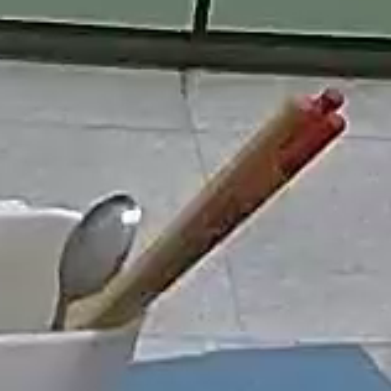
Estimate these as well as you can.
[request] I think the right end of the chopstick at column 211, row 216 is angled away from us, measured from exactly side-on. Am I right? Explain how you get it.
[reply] Ends: right column 339, row 92; left column 79, row 337
Axis, left to right (right, down, forward): [0.60, -0.58, -0.56]
Result: No
